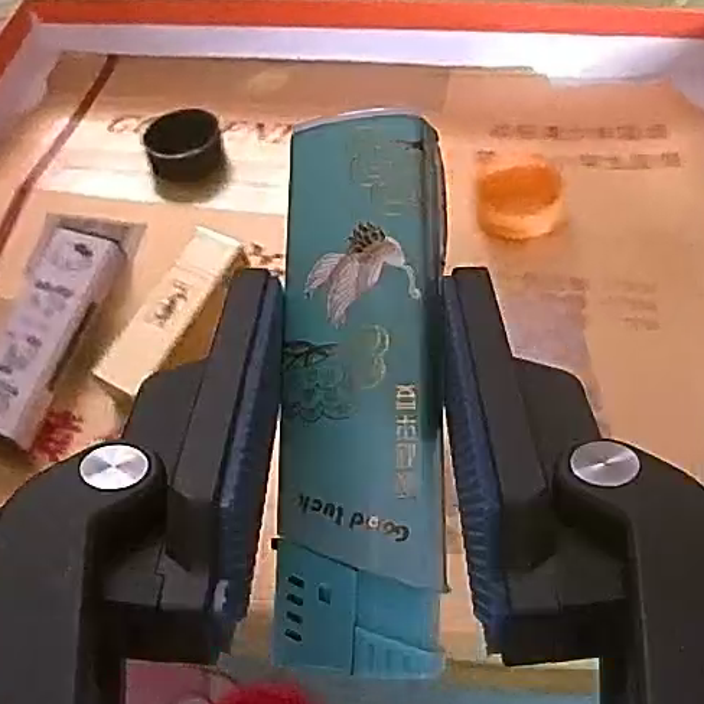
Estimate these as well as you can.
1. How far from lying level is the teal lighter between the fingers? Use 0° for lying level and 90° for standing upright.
14°
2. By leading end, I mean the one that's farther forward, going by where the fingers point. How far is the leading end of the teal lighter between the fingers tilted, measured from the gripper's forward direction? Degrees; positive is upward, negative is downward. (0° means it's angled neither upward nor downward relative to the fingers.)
39
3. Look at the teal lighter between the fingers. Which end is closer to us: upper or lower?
lower
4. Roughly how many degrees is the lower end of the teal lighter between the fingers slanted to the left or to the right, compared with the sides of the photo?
0°
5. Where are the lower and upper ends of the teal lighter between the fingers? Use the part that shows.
(361,677) and (365,111)
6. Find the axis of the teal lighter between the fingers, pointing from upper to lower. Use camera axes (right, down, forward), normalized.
(-0.01, 0.95, -0.30)
